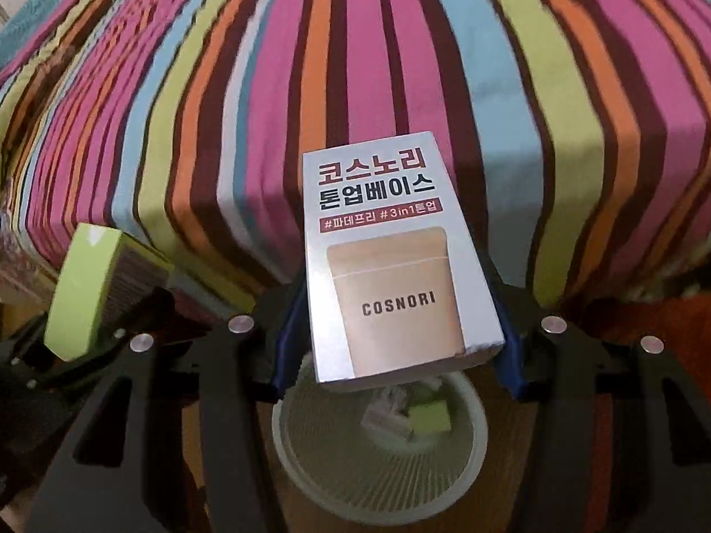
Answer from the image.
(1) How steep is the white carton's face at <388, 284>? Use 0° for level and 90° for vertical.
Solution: 7 deg
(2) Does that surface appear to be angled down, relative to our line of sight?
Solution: no
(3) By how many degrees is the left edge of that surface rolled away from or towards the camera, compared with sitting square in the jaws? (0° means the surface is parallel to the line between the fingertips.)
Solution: 5 deg away
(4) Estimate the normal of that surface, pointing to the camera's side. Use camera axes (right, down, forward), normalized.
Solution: (-0.20, -0.33, -0.92)
